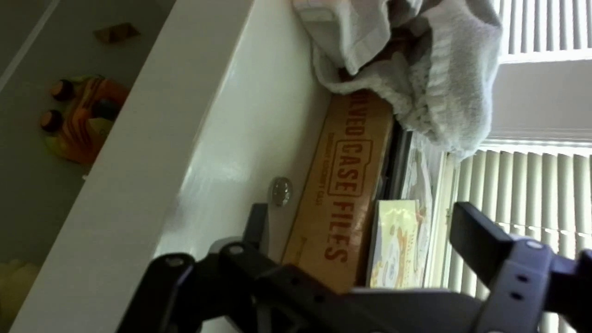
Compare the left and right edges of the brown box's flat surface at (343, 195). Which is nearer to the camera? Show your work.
Normal (right, down, forward): x=-0.32, y=-0.46, z=-0.83
Result: The right edge.
